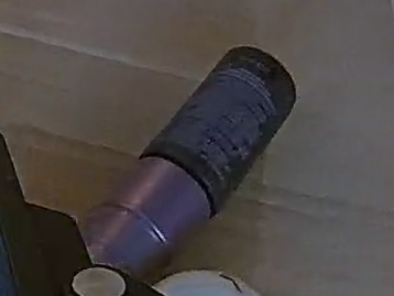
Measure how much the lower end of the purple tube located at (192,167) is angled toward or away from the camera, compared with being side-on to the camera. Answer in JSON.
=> {"direction": "toward", "degrees": 27}
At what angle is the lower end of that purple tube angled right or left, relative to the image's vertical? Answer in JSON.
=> {"direction": "left", "degrees": 40}
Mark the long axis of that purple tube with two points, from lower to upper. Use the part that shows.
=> (101,268) and (275,60)
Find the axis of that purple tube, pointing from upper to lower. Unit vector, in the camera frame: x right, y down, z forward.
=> x=-0.58, y=0.68, z=-0.46
